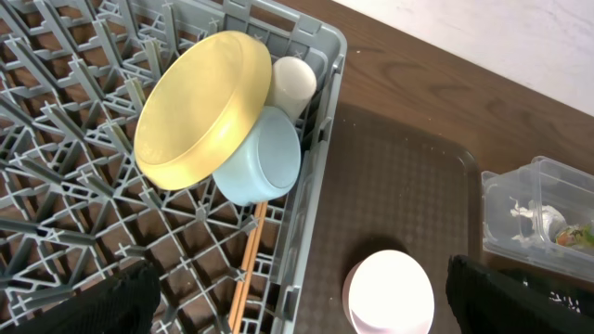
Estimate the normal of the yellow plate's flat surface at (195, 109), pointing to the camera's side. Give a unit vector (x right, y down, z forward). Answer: (-0.53, -0.40, -0.74)
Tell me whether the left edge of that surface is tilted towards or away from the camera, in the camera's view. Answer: Away.
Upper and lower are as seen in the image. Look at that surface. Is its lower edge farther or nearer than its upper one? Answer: Nearer.
